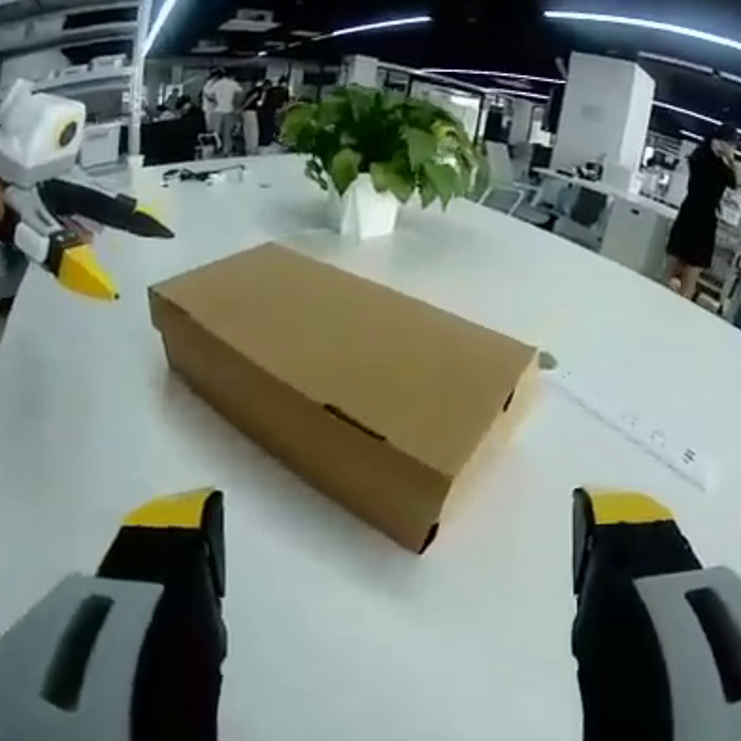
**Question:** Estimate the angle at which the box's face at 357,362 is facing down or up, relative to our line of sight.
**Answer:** 54° up

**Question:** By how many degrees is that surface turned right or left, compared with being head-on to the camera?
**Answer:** 6° right

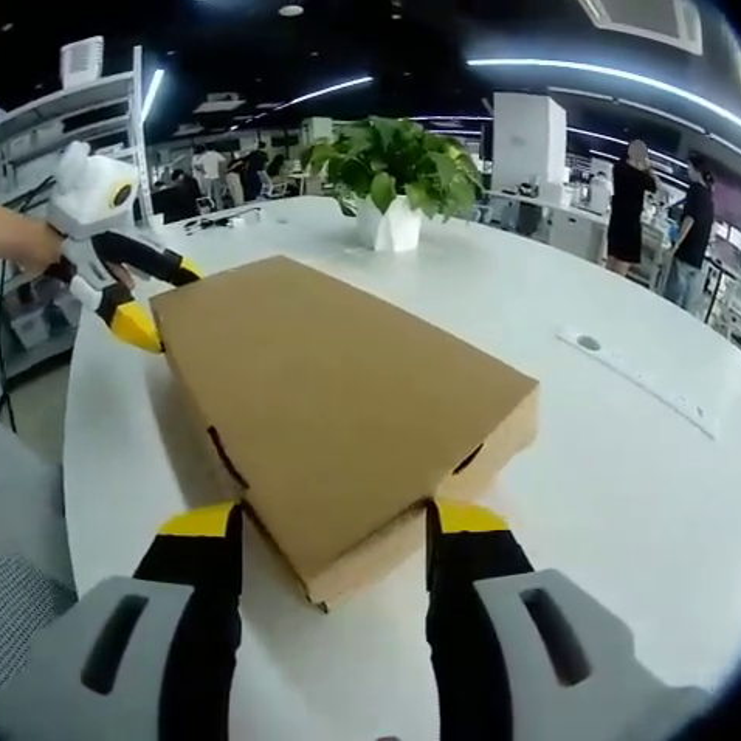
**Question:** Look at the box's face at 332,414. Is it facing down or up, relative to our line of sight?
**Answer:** Up

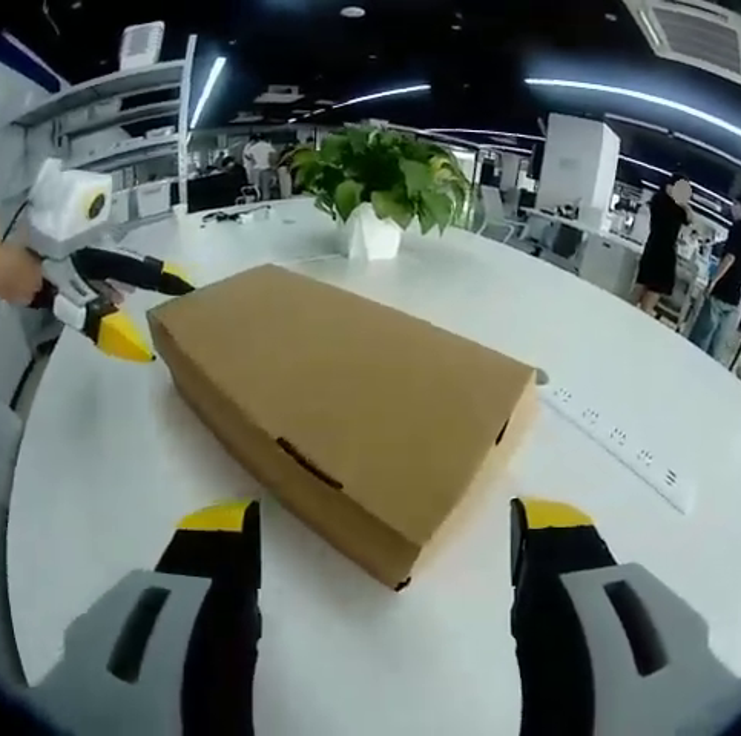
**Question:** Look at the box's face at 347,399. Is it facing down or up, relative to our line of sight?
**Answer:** Up

